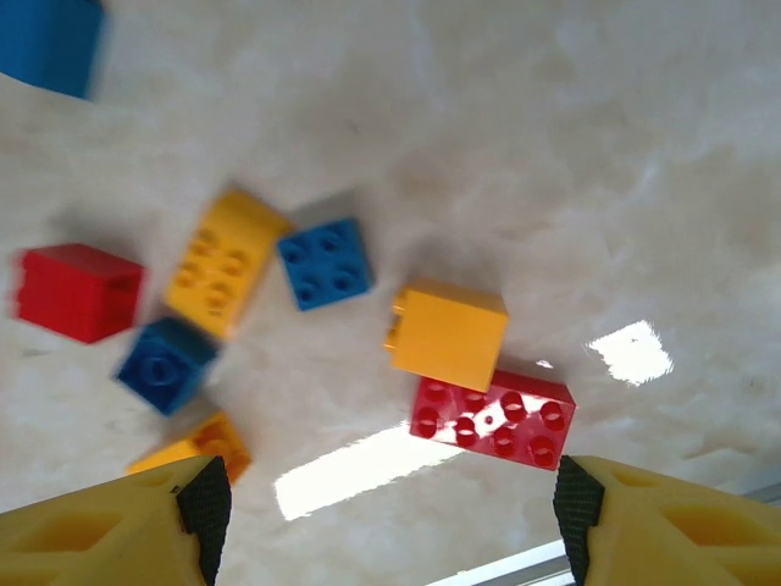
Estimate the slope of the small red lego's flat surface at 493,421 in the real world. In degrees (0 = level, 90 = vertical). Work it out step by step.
Normal (right, down, forward): x=-0.14, y=0.21, z=-0.97
Up: x=-0.15, y=0.19, z=-0.97
Result: 1°

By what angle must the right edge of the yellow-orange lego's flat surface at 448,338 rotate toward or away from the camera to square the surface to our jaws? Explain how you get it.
Normal (right, down, forward): x=-0.13, y=0.18, z=-0.98
Line between the fingertips: x=1.00, y=0.00, z=0.00
Result: turn it 7° away from the camera

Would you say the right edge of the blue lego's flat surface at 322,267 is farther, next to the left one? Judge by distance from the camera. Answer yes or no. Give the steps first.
Normal (right, down, forward): x=-0.13, y=0.15, z=-0.98
Result: no

